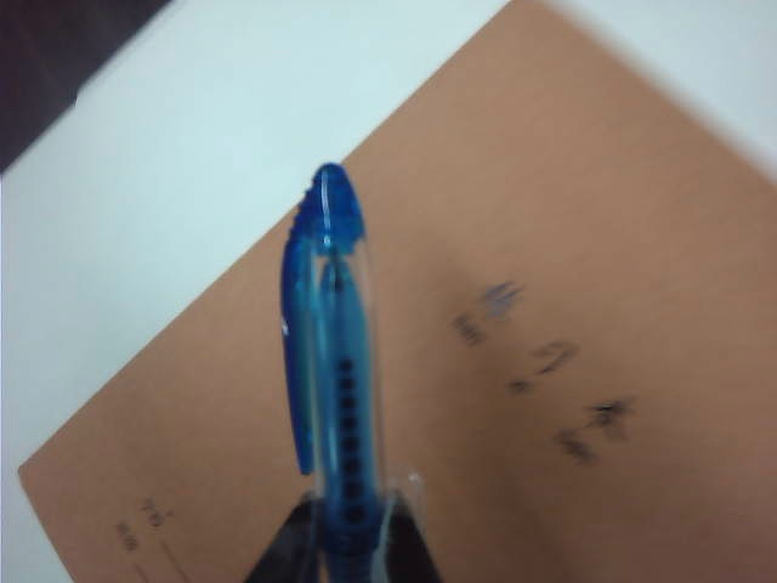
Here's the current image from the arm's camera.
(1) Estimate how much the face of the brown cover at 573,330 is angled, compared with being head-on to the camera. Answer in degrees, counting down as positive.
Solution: -6
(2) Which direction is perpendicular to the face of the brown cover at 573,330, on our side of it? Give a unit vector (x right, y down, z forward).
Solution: x=-0.26, y=-0.16, z=-0.95
